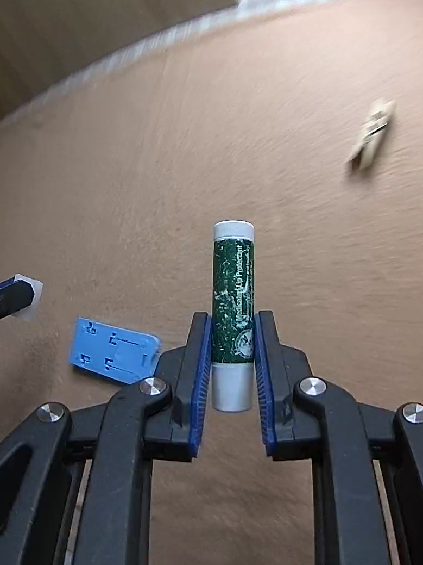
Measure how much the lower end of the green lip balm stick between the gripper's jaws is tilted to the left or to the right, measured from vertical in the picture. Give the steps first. Ends: lower 231,412; upper 235,220
Result: 1 degree left
